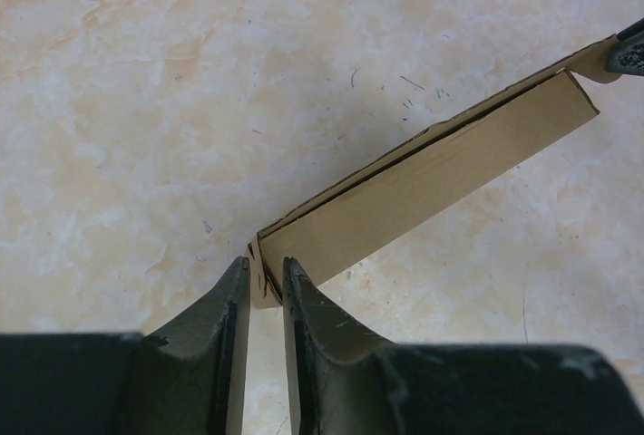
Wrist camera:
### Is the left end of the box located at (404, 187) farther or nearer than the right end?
nearer

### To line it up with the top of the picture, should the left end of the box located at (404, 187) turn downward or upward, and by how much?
turn it 29° up

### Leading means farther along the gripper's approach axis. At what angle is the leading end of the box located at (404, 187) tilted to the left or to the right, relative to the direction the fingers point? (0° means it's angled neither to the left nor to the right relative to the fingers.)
61° right

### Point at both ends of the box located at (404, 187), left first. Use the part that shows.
(240, 279) and (633, 57)

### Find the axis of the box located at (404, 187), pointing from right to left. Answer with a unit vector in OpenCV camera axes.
[-0.83, 0.46, -0.32]

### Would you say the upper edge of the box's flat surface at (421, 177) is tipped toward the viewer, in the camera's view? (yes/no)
no

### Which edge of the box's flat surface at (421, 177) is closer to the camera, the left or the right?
left

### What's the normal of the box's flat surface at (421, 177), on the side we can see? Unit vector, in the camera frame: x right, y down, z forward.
[0.29, -0.13, -0.95]

